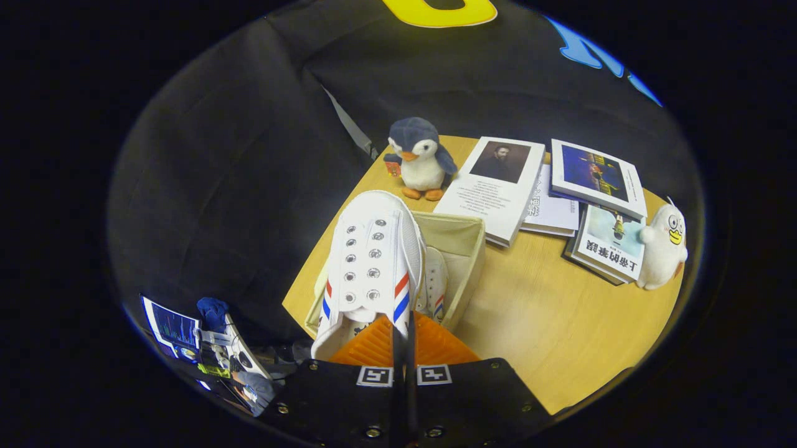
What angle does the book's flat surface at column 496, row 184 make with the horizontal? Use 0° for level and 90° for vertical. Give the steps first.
Normal (right, down, forward): (-0.52, -0.49, -0.70)
Up: (-0.42, -0.42, -0.80)
Result: 9 degrees.
